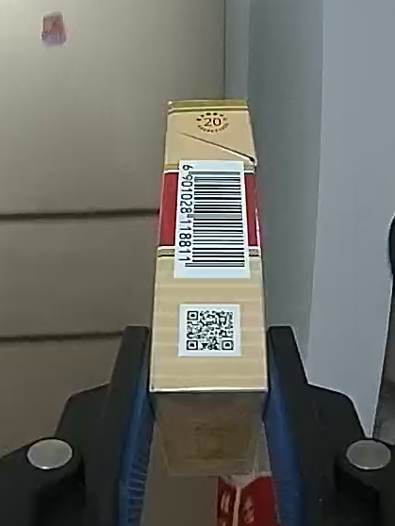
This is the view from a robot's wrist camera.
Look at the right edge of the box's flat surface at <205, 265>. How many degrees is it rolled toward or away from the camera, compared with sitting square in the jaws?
Toward the camera by 1°
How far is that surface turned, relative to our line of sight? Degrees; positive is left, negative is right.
1
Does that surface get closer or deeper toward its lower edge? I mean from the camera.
Closer
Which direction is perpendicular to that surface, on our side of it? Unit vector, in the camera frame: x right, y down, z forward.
[-0.02, -0.59, -0.81]
